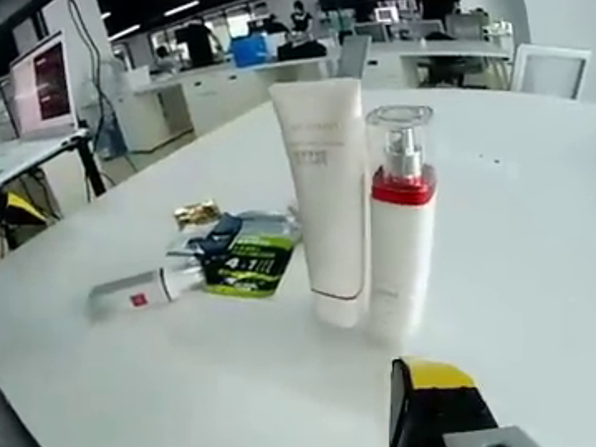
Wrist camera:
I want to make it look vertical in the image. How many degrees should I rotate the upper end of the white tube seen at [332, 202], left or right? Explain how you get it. Ends: upper [316, 77]; lower [335, 327]
Result: Turn it right by 4°
